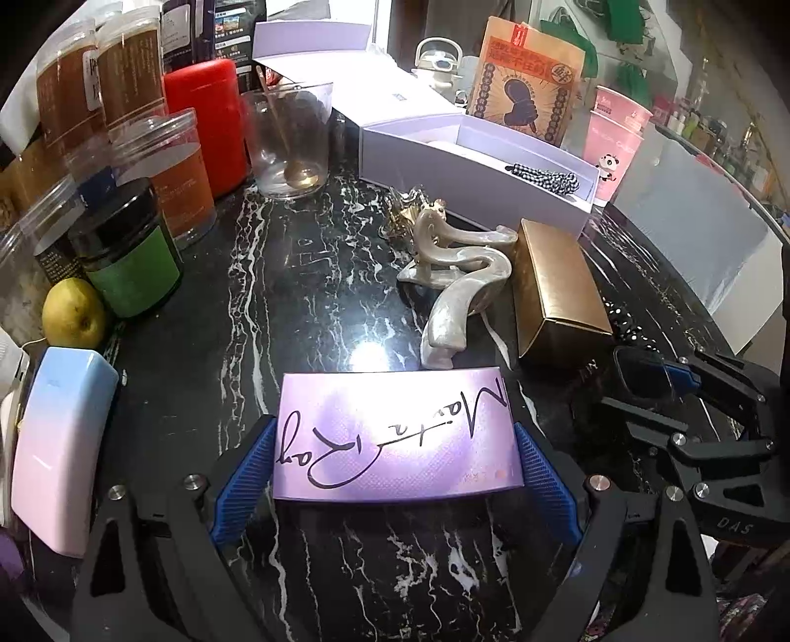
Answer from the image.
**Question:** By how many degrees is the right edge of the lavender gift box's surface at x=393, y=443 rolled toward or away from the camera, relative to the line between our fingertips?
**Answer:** 1° away from the camera.

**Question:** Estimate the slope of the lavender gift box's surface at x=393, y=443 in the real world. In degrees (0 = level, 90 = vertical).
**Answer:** 4°.

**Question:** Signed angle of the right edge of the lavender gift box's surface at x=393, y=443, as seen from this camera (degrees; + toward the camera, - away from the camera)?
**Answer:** -2

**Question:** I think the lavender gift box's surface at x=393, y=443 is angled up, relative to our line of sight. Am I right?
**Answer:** Yes.

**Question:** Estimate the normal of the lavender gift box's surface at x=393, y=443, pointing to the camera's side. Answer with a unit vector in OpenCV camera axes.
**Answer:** [0.03, -0.60, -0.80]

